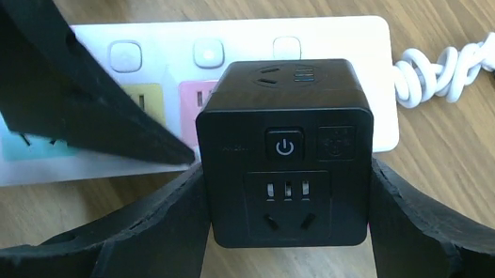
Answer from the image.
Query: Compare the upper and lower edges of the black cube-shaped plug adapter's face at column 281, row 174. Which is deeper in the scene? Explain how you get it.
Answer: Normal (right, down, forward): x=-0.12, y=0.35, z=-0.93
Result: the lower edge
